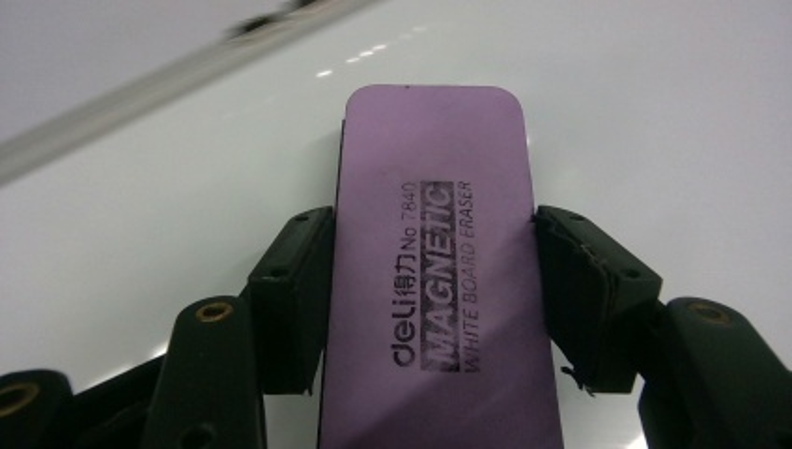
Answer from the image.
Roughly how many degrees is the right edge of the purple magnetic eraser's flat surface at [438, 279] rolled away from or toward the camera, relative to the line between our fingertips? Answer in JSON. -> {"direction": "none", "degrees": 0}
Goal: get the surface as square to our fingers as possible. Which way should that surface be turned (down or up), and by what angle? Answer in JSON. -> {"turn": "down", "degrees": 42}
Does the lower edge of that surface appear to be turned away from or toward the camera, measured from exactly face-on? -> toward
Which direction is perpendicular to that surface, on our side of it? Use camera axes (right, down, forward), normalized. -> [0.01, -0.40, -0.92]
